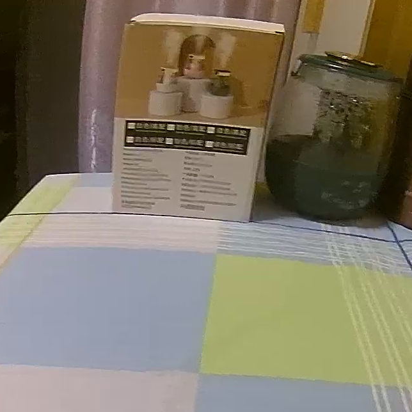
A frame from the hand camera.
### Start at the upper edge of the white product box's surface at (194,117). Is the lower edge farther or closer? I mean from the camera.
Farther

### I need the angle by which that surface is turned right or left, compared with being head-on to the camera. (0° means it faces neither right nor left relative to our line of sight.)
8° left

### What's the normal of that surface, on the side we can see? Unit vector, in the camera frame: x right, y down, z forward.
[-0.10, 0.35, -0.93]

